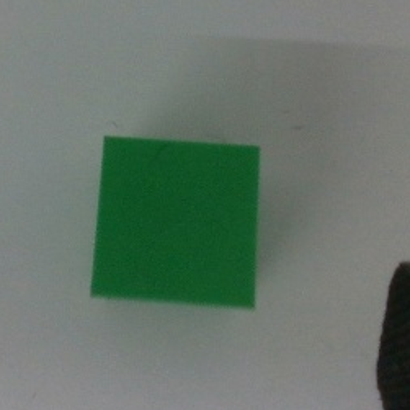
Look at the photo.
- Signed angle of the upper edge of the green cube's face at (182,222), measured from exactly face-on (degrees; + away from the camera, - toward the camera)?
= 1
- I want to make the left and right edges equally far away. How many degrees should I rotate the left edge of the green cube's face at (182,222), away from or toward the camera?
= Turn it 3 degrees away from the camera.
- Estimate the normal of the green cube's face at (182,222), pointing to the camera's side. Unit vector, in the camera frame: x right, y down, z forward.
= (0.09, -0.04, -1.00)
